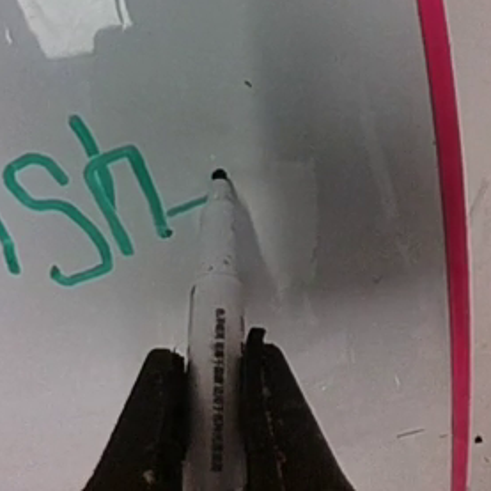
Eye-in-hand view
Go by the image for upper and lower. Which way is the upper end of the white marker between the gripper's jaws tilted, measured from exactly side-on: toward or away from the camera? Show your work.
Ends: upper (221, 171); lower (211, 490)
Axis, lower to upper (right, down, forward): [-0.02, -0.55, 0.83]
Result: away from the camera

